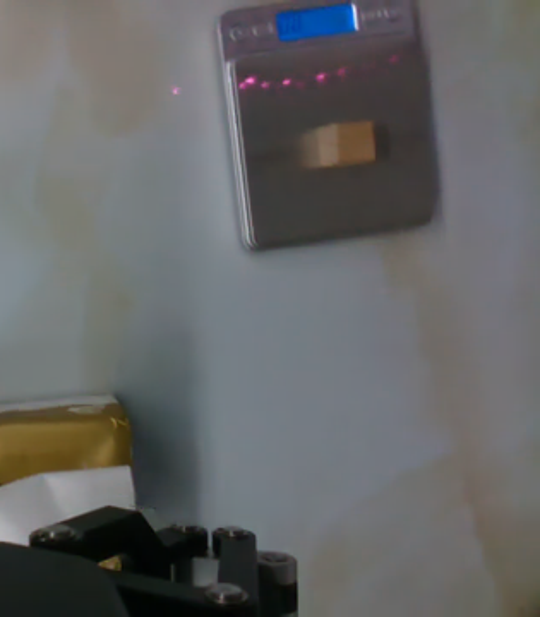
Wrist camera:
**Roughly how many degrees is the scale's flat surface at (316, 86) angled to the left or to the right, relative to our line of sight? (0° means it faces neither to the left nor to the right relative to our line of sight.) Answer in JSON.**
{"direction": "right", "degrees": 28}

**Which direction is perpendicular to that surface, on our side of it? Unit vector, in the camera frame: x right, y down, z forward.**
(0.42, 0.08, -0.90)

